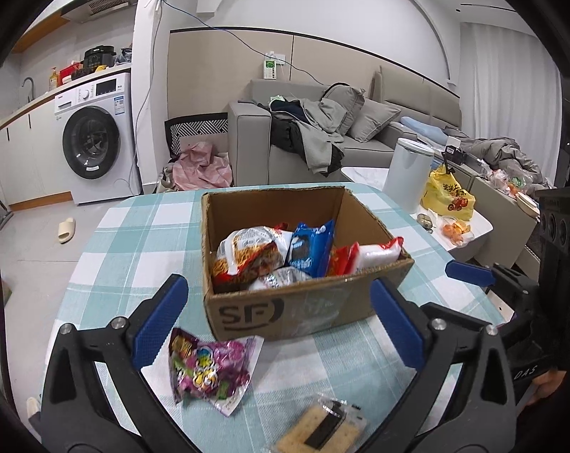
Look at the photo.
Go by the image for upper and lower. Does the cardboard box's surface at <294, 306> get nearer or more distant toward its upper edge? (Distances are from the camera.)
Nearer.
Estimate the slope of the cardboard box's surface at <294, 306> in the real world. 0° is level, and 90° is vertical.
89 degrees.
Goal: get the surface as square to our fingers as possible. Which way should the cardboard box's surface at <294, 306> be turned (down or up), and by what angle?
Turn it 19 degrees up.
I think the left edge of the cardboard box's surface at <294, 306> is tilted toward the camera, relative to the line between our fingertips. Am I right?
Yes.
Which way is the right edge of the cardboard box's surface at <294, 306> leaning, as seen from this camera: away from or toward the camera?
Away from the camera.
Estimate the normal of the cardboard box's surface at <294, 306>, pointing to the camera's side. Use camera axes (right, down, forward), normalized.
[0.24, 0.60, -0.76]
